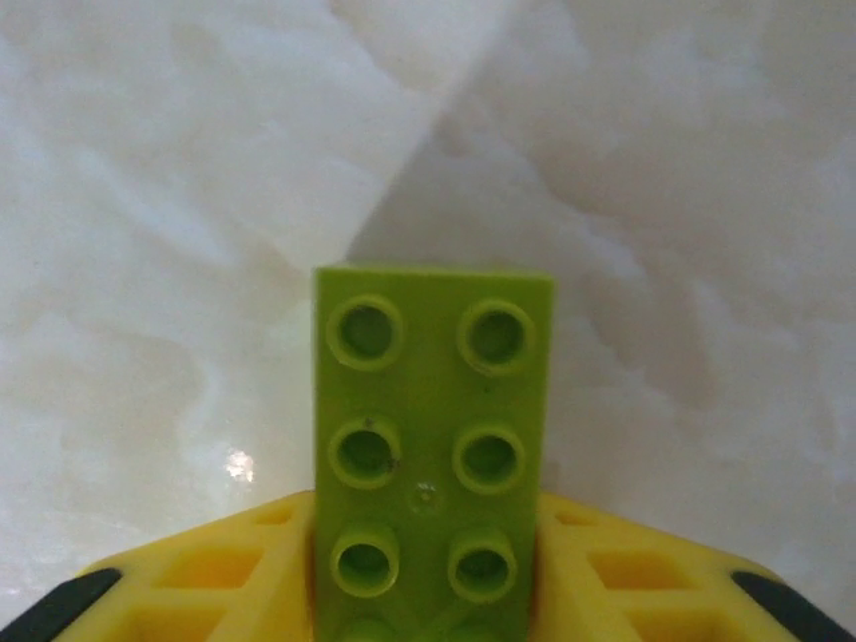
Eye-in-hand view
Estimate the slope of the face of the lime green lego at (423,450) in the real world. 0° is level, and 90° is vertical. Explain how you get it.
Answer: Normal (right, down, forward): x=0.01, y=0.17, z=-0.99
Up: x=-0.03, y=0.17, z=-0.99
Result: 2 deg
